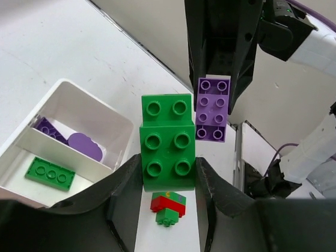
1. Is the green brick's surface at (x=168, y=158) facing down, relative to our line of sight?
Yes
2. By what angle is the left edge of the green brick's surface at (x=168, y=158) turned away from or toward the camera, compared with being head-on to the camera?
2 deg away from the camera
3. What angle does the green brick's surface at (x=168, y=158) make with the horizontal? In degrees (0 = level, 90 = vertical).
56 deg
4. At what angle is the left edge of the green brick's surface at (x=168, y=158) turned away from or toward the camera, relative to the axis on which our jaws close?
1 deg toward the camera
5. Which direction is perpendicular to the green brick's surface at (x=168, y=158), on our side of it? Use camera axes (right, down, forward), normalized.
(-0.03, 0.08, -1.00)
